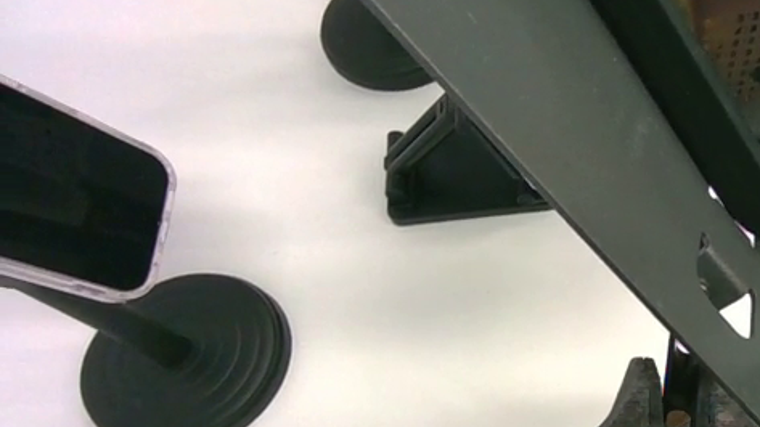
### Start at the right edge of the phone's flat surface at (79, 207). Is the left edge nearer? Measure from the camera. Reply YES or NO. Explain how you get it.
Normal (right, down, forward): [0.77, -0.19, -0.62]
Result: YES

